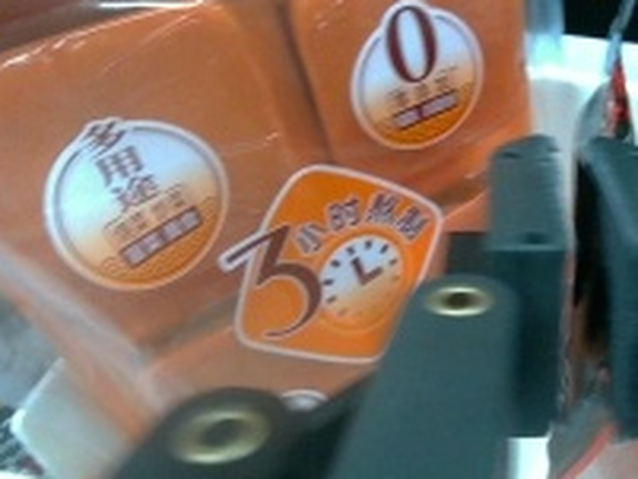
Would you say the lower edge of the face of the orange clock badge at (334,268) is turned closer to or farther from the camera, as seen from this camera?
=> Farther.
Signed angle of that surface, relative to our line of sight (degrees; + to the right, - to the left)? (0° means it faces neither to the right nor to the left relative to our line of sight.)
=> 25
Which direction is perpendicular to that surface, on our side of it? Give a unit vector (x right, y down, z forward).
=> [0.38, 0.36, -0.86]
